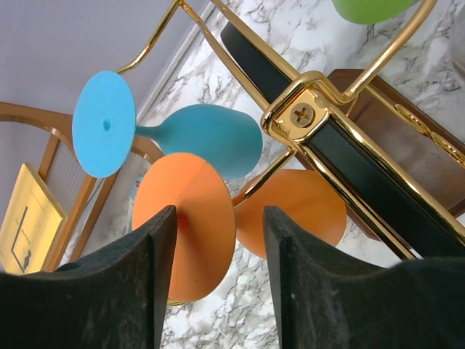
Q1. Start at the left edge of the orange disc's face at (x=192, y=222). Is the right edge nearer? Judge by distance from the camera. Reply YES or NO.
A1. YES

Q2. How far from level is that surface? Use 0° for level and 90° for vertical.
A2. 3 degrees.

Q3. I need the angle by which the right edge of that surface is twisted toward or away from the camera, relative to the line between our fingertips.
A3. Toward by 33 degrees.

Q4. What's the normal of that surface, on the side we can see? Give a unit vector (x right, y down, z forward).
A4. x=-0.54, y=-0.06, z=-0.84

